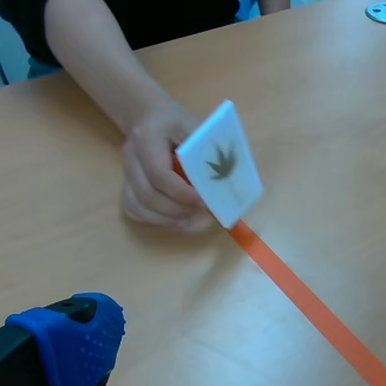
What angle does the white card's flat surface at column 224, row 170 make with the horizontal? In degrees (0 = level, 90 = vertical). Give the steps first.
Normal (right, down, forward): [0.74, 0.18, -0.65]
Up: [-0.07, -0.76, -0.65]
Result: 77°

